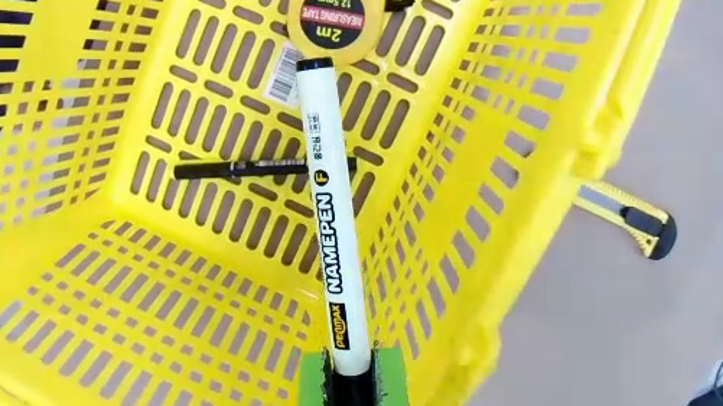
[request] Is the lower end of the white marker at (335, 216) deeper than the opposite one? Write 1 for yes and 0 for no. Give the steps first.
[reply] Ends: lower (352, 375); upper (316, 58)
Axis, upper to lower (right, down, forward): (0.10, 0.96, 0.25)
Result: 1
